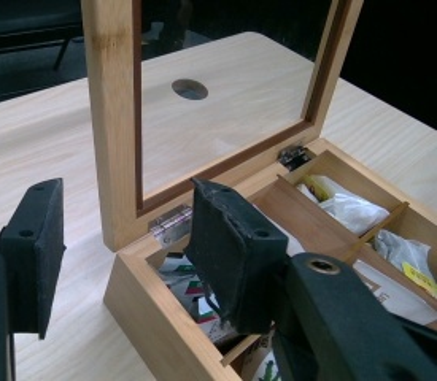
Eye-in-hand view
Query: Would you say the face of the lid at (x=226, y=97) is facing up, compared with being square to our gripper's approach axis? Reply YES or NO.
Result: NO
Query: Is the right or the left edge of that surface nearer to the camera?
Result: the left edge
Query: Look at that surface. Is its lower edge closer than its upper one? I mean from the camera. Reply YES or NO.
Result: NO
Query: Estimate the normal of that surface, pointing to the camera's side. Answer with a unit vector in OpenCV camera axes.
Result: (0.77, 0.43, -0.48)
